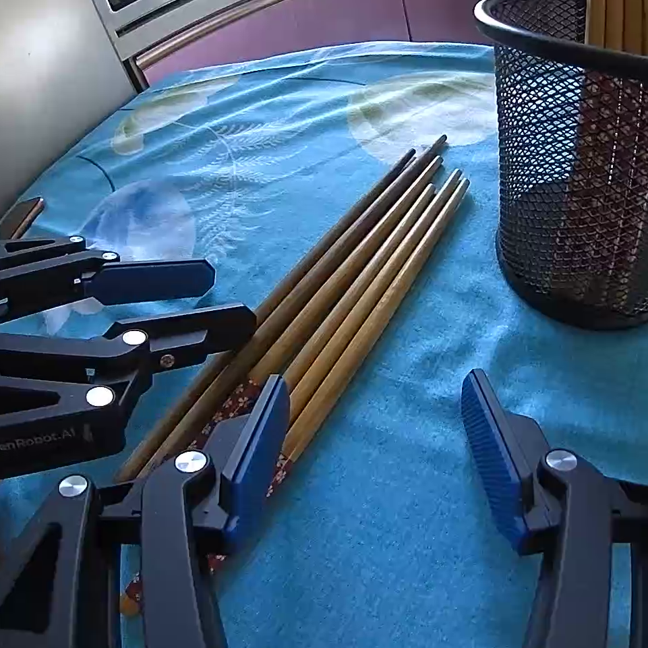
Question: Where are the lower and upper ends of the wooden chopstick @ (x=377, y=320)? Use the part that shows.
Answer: (x=284, y=457) and (x=468, y=180)

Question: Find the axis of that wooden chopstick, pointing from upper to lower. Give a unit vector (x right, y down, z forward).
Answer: [-0.56, 0.76, -0.34]

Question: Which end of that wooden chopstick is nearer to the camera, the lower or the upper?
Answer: The lower end

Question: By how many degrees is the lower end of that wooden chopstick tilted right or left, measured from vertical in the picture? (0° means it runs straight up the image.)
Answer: 34 deg left

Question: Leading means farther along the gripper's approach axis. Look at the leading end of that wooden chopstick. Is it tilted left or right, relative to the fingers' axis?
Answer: Right

